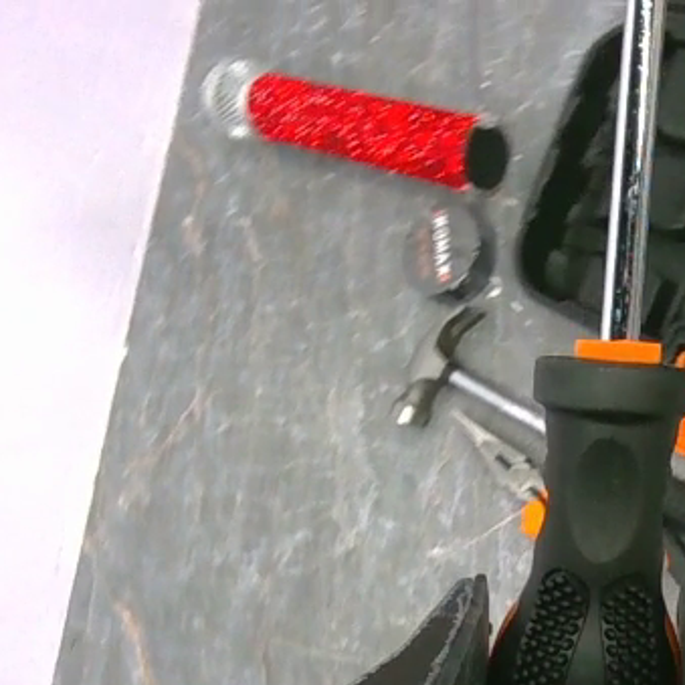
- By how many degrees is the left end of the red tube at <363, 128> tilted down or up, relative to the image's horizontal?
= 14 degrees up
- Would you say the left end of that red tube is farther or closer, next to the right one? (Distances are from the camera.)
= farther
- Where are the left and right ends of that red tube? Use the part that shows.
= <204, 88> and <507, 165>
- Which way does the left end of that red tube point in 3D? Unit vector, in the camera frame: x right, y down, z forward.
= [-0.65, -0.27, 0.71]
